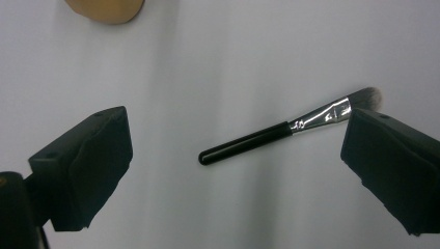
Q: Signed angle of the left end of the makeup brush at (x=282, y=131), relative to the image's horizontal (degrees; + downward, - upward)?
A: 20
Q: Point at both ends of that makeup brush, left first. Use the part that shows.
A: (x=199, y=160) and (x=381, y=95)
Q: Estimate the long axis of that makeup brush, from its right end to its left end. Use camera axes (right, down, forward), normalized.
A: x=-0.93, y=0.35, z=0.10
